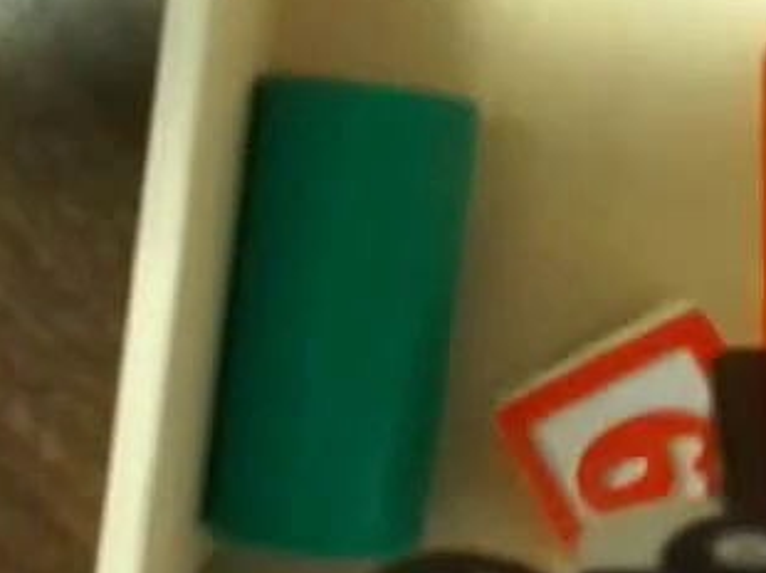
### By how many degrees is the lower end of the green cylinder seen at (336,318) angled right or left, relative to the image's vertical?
left by 5 degrees

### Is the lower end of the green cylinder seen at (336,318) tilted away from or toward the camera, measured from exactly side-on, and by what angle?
away by 6 degrees

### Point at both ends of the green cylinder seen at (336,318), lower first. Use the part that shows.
(316,556) and (355,83)

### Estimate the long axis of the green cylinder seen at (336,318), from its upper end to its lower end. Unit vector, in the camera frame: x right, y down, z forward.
(-0.08, 0.99, 0.08)

